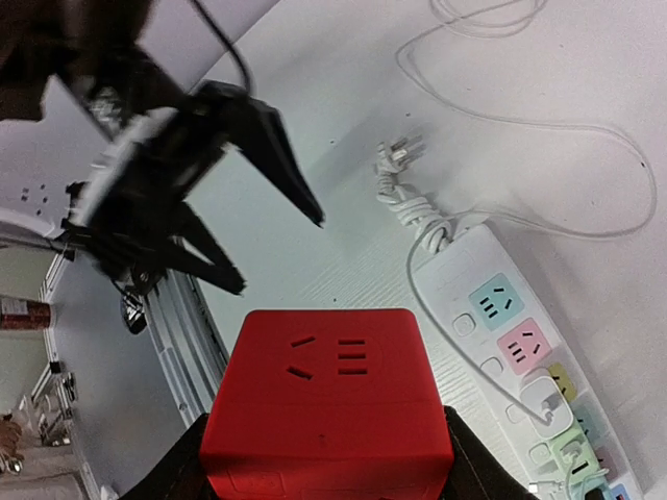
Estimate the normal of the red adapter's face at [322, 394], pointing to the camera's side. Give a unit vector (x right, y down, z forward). (0.00, -0.91, -0.41)
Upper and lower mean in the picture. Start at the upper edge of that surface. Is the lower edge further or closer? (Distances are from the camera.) closer
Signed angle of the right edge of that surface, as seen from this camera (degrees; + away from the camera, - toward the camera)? -1
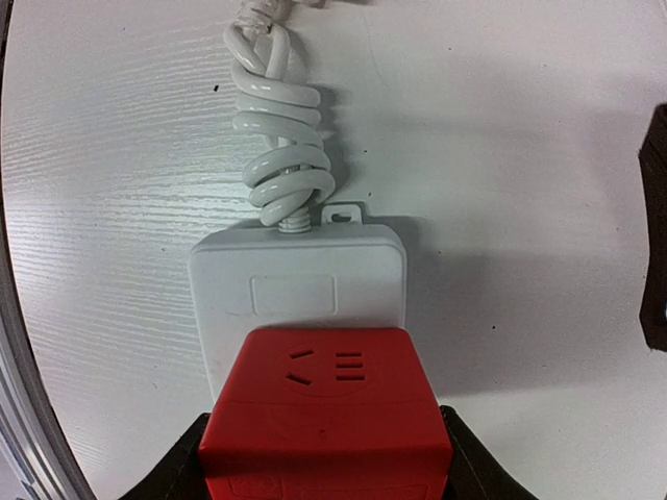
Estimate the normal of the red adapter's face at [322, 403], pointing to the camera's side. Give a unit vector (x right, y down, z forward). (0.00, -0.96, -0.27)
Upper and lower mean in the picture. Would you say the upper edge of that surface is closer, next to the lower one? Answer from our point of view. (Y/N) N
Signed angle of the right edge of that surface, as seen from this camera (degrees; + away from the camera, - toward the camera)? -1
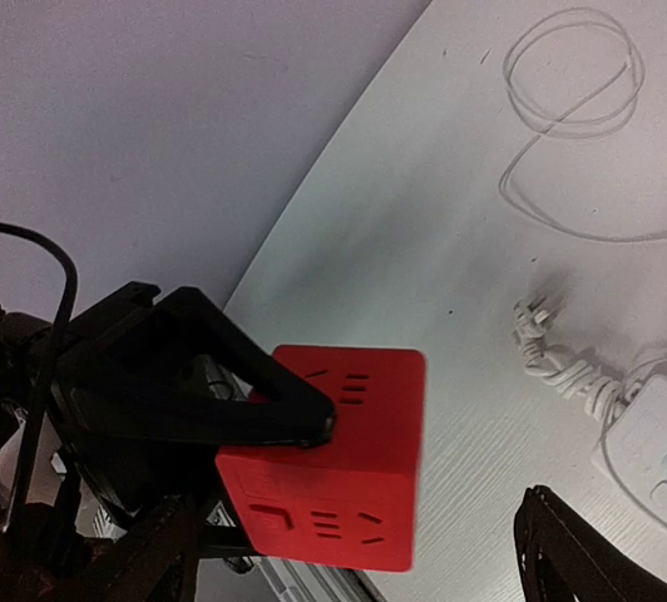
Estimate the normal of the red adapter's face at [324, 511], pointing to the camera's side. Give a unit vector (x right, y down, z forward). (-0.22, 0.45, -0.87)
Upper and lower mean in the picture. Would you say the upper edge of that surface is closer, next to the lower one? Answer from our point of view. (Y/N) Y
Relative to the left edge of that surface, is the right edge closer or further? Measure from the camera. closer
